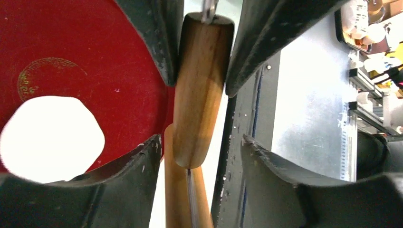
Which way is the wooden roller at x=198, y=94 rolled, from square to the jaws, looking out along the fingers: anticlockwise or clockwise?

Clockwise

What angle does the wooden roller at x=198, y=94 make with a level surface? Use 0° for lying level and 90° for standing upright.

36°

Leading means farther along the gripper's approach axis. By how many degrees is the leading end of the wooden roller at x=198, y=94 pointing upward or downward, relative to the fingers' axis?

73° up

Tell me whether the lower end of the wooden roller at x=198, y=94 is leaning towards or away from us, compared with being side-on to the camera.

Away

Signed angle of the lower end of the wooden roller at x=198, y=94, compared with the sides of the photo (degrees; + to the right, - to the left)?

-9

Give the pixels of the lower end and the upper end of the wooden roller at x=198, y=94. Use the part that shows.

x=187, y=168 and x=211, y=14

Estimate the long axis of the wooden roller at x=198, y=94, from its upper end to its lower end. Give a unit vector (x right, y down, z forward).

(-0.15, 0.83, 0.54)

